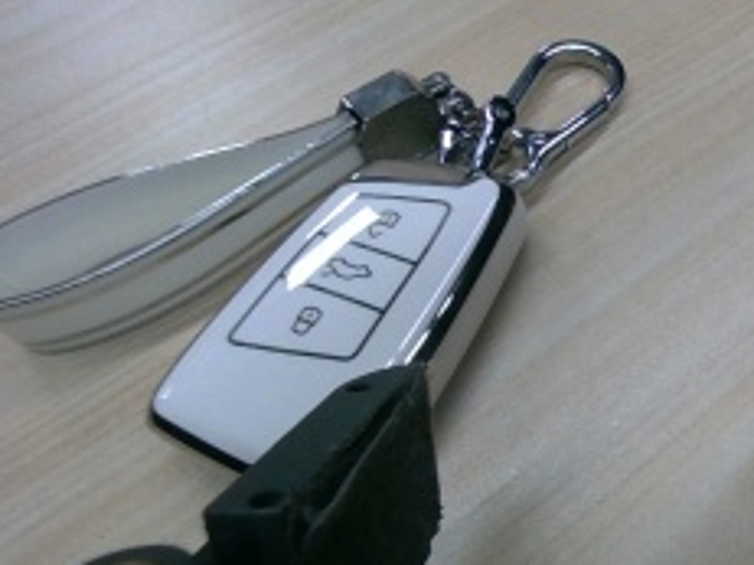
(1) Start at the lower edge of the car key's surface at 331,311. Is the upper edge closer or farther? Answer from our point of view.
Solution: Farther
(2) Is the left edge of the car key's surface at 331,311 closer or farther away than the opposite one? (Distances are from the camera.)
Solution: Farther away
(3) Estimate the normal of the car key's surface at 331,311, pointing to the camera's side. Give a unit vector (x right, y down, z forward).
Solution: (-0.33, -0.50, -0.80)
